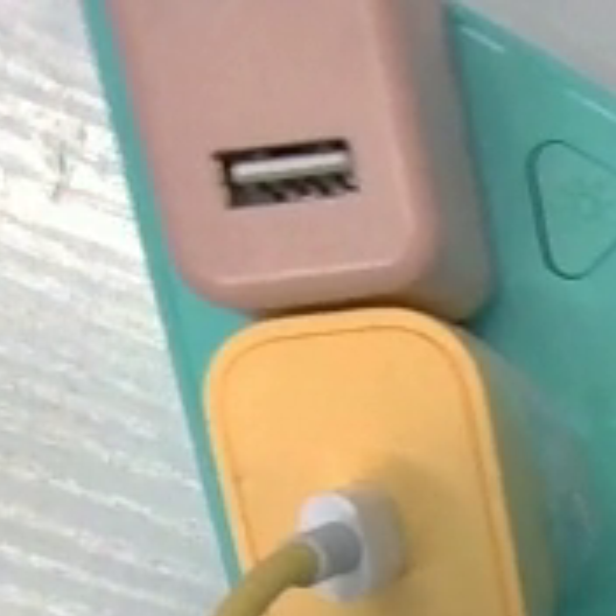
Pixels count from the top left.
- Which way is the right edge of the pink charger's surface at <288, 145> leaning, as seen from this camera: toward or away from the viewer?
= toward the viewer
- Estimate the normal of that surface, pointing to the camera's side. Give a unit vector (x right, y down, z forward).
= x=-0.14, y=-0.01, z=-0.99
